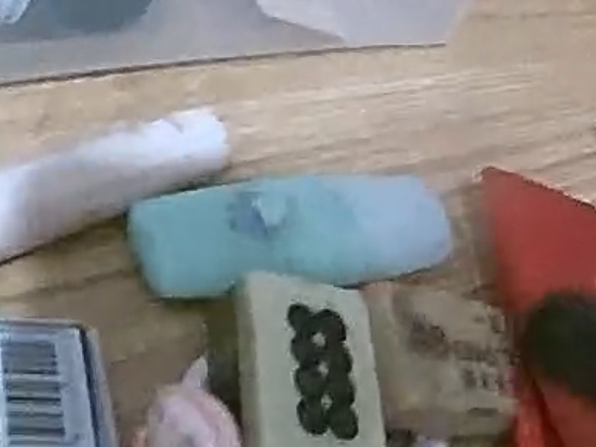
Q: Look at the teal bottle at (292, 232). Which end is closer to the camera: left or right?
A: left
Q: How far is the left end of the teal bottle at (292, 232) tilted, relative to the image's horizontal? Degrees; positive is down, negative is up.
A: 4
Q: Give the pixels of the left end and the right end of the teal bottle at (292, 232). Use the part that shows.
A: (128, 244) and (455, 222)
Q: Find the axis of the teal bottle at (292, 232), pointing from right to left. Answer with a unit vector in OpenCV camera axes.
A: [-0.83, 0.05, -0.55]
